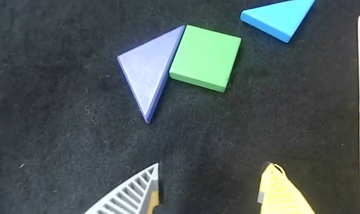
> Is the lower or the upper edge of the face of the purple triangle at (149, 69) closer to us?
Lower.
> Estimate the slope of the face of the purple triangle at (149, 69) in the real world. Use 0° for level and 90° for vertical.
2 deg.
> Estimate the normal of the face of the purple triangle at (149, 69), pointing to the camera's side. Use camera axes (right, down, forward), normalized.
(-0.06, -0.27, -0.96)
